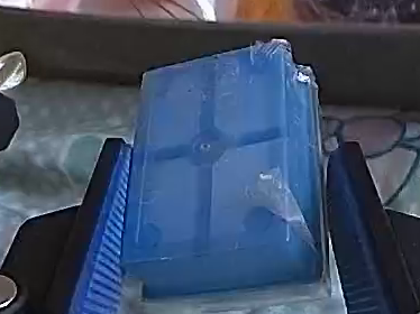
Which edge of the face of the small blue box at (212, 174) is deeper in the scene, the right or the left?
Left

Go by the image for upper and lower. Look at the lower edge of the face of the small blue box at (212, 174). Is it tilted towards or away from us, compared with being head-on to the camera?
Towards

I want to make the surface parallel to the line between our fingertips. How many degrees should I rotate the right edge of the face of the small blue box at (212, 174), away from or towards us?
Turn it away from us by 18 degrees

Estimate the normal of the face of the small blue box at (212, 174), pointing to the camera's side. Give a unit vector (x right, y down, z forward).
x=-0.33, y=-0.29, z=-0.90

